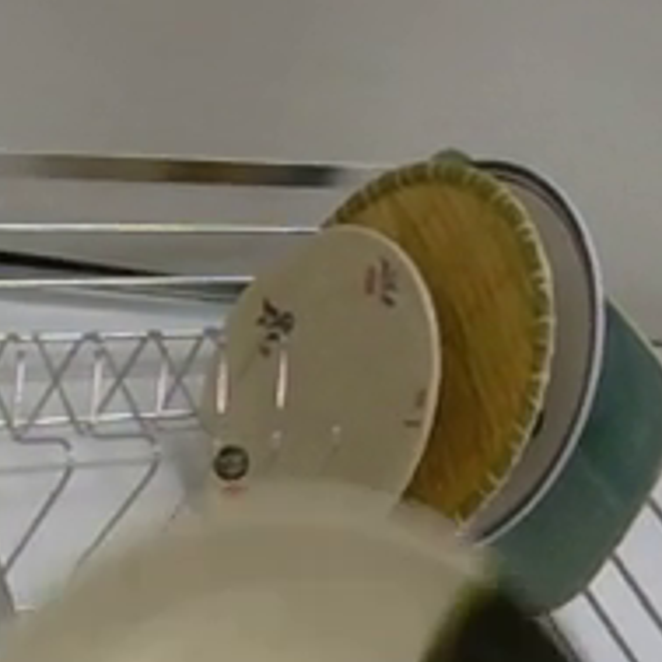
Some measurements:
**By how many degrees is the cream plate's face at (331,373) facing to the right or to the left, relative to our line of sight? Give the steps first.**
Normal (right, down, forward): [-0.74, -0.24, -0.63]
Result: left by 49 deg

